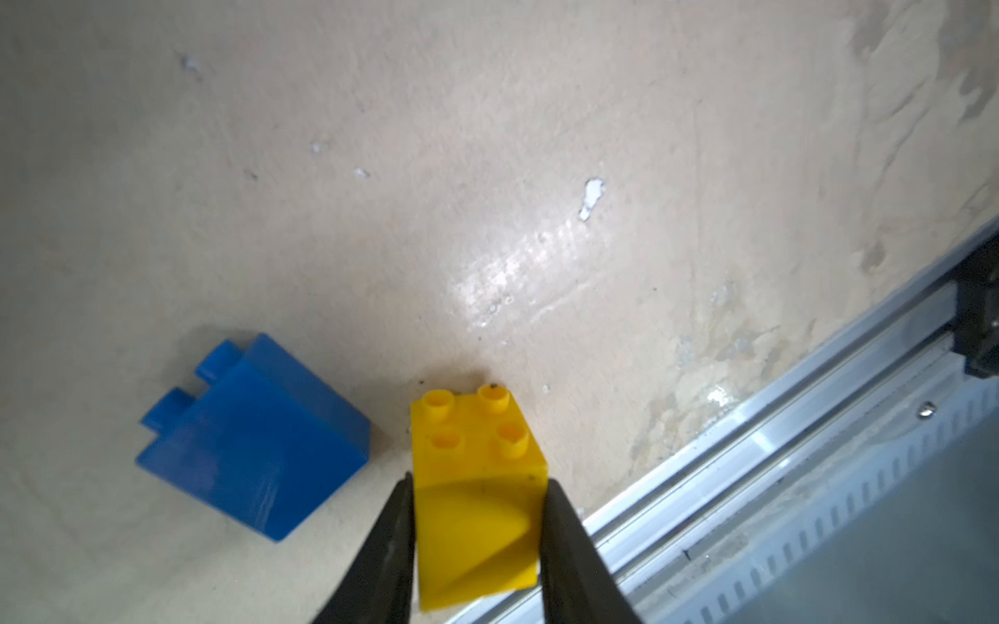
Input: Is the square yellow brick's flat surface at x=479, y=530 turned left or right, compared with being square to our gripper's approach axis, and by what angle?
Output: 11 deg right.
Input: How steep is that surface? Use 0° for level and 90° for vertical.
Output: 6 deg.
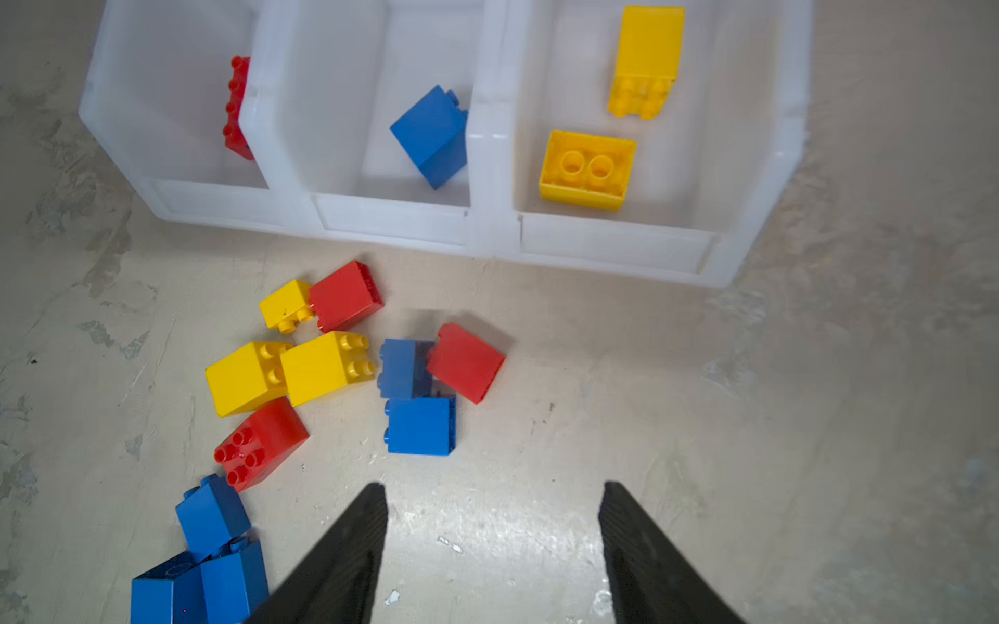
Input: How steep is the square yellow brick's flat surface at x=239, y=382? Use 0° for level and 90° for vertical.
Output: 1 deg.
